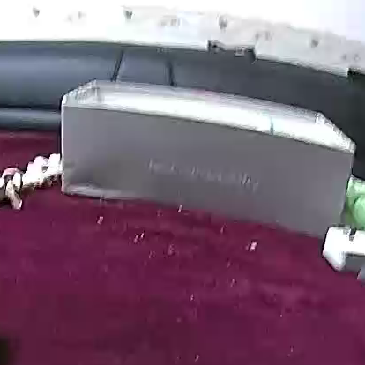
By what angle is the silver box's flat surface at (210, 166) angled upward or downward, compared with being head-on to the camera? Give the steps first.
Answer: Normal (right, down, forward): x=-0.05, y=0.32, z=-0.95
Result: 17 degrees down.
